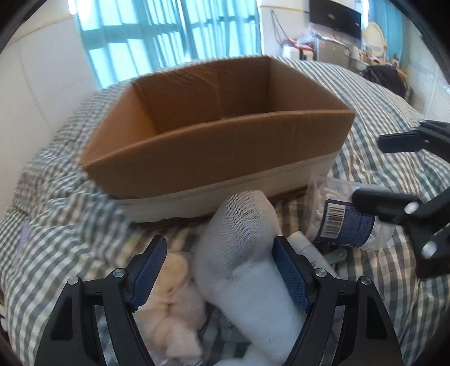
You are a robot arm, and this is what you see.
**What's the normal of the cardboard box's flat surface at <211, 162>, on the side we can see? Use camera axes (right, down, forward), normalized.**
(0.22, 0.72, -0.66)

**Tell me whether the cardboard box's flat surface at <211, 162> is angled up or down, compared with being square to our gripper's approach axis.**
Down.

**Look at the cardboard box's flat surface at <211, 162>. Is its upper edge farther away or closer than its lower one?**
Closer.

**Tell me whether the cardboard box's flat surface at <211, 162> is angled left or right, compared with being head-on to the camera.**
Right.

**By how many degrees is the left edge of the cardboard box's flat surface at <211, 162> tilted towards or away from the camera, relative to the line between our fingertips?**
Towards by 11 deg.

